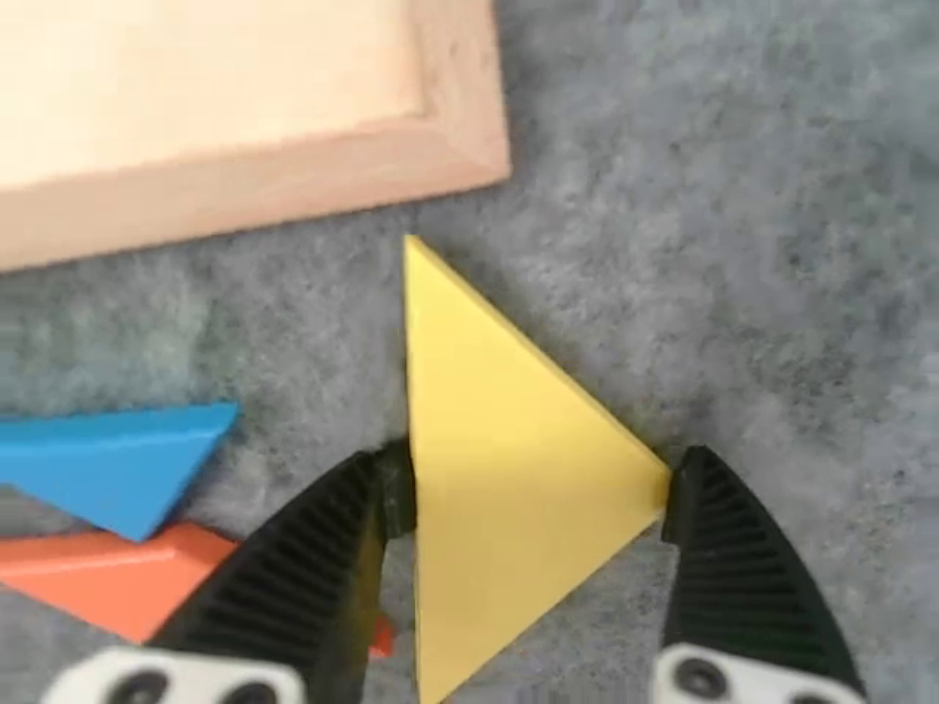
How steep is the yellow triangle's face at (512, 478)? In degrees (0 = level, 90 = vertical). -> 2°
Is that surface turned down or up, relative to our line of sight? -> down
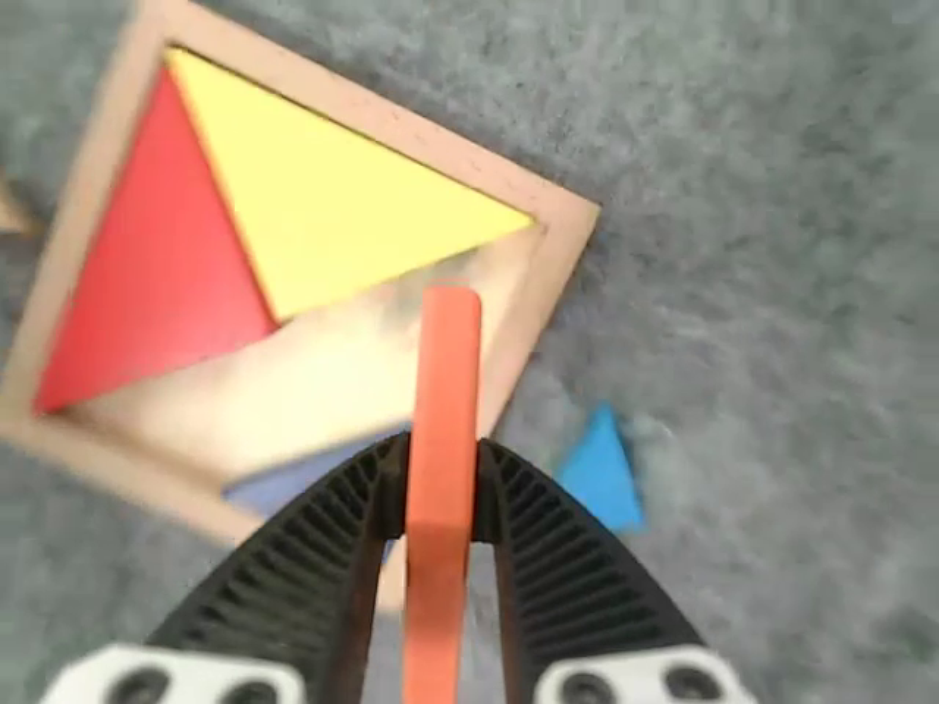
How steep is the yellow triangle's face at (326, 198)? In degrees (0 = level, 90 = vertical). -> 0°
